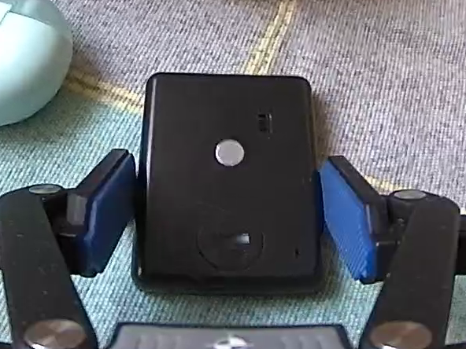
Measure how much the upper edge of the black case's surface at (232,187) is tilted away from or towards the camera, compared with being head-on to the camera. away from the camera by 22 degrees
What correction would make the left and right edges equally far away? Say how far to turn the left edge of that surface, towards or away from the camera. turn it away from the camera by 2 degrees
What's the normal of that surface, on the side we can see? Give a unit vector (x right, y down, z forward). x=0.04, y=-0.39, z=-0.92
